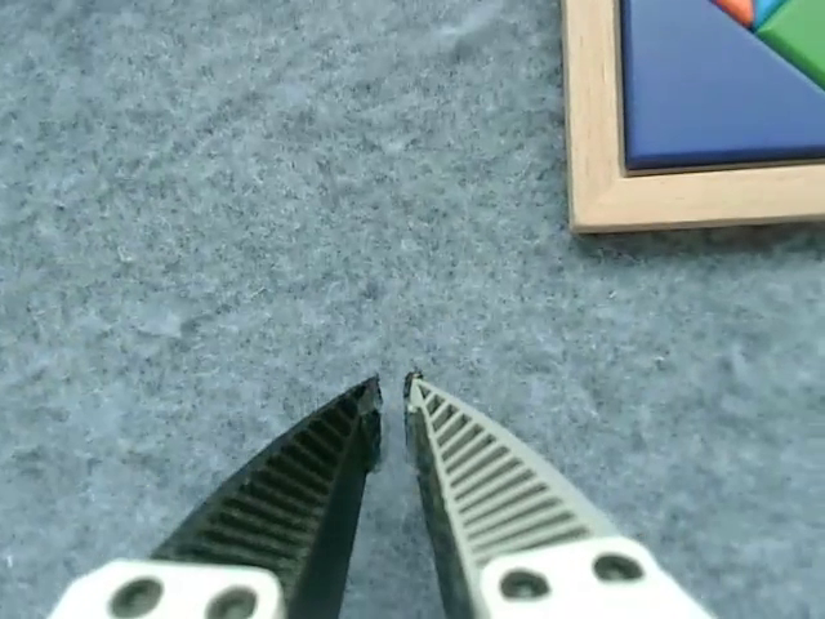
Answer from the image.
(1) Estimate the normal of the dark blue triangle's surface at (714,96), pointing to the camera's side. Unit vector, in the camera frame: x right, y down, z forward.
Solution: [-0.20, -0.02, -0.98]
